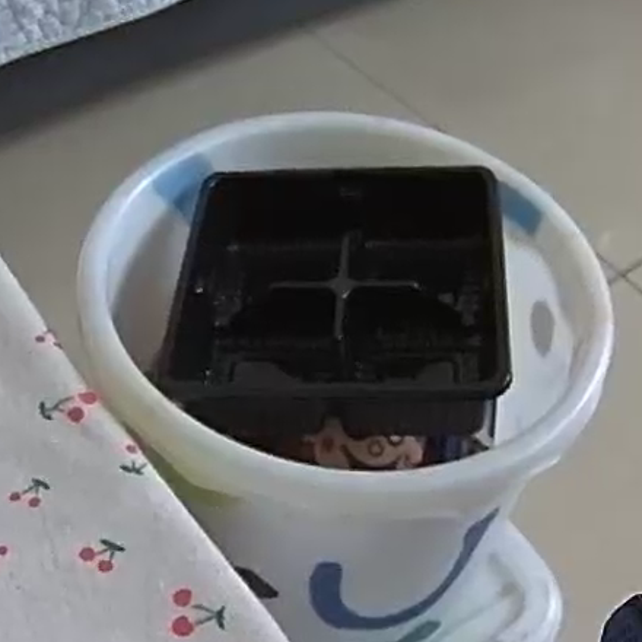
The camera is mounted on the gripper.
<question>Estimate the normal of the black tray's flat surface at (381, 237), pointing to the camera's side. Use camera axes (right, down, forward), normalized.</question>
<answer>(-0.05, -0.64, -0.76)</answer>
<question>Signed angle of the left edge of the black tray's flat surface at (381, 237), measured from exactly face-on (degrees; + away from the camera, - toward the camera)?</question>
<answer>1</answer>
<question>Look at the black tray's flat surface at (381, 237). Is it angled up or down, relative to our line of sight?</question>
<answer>Up</answer>
